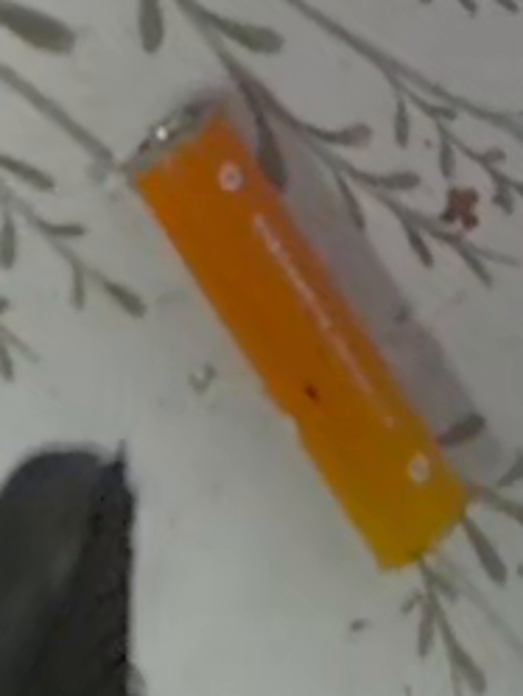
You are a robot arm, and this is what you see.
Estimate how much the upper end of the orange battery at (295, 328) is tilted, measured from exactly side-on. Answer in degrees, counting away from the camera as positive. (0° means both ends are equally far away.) -16
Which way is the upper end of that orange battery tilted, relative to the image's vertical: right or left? left
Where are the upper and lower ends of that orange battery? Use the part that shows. (166, 123) and (433, 546)
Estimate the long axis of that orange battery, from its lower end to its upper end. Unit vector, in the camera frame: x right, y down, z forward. [-0.57, -0.78, -0.27]
